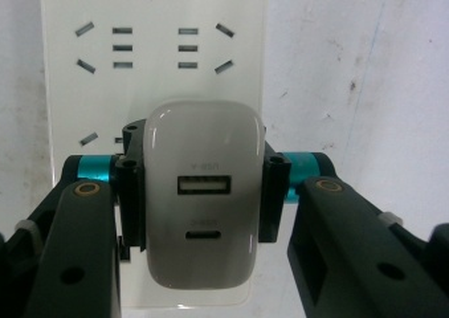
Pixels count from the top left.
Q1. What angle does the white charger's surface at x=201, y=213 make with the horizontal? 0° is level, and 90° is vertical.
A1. 3°

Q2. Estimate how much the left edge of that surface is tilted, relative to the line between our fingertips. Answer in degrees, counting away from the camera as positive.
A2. 1

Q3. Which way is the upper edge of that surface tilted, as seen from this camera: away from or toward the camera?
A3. Toward

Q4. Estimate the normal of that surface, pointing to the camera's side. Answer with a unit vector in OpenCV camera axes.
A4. (0.17, 0.17, -0.97)

